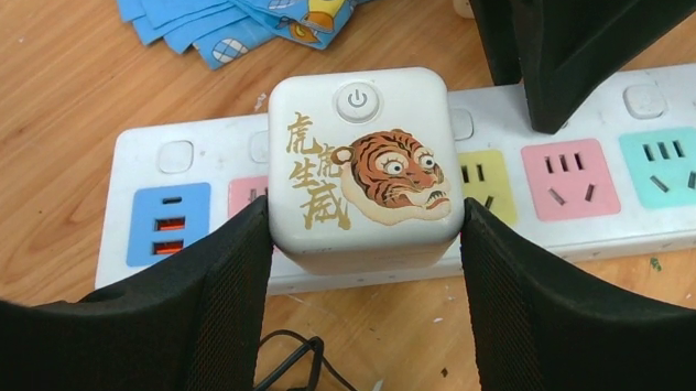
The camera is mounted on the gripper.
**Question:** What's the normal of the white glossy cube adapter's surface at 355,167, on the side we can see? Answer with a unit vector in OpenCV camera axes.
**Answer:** x=-0.03, y=-0.29, z=-0.96

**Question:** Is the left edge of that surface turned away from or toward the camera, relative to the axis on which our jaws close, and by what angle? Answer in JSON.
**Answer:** {"direction": "toward", "degrees": 1}

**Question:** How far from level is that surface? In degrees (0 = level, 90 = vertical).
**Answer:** 6 degrees

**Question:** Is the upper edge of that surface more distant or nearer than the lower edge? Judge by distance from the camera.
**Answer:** more distant

